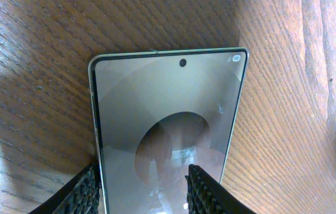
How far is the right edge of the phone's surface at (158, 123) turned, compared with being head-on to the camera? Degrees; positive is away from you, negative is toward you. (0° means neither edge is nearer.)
26
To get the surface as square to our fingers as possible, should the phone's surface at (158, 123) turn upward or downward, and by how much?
turn it downward by 1 degree
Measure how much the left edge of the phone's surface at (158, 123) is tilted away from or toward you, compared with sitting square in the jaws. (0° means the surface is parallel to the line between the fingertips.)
toward me by 20 degrees
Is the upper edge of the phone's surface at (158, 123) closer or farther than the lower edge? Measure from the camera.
closer
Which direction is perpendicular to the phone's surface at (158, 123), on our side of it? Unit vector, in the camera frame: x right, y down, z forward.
x=0.43, y=0.40, z=-0.81
